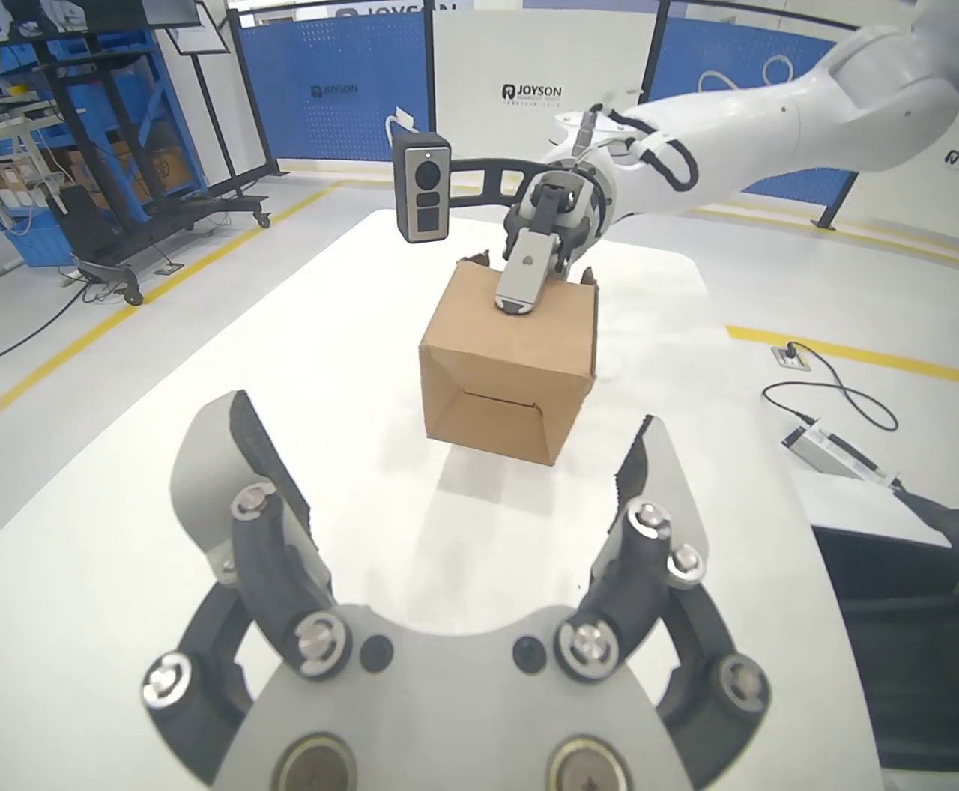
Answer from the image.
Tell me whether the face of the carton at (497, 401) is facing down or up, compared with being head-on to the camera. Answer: down
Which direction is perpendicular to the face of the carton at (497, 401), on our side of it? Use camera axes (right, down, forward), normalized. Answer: x=-0.21, y=0.72, z=-0.66
